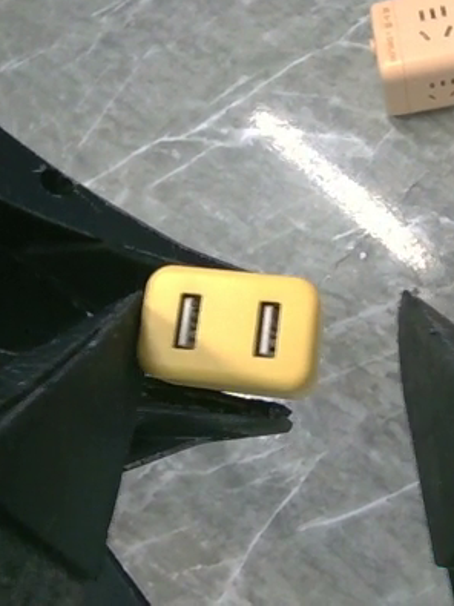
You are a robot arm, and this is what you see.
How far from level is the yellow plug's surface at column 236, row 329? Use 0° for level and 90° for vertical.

11 degrees

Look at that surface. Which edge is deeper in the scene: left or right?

left

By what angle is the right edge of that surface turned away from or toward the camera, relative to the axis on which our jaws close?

toward by 3 degrees

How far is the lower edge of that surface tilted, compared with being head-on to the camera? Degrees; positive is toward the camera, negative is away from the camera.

9

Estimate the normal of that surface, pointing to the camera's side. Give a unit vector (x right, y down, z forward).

[-0.17, -0.19, -0.97]

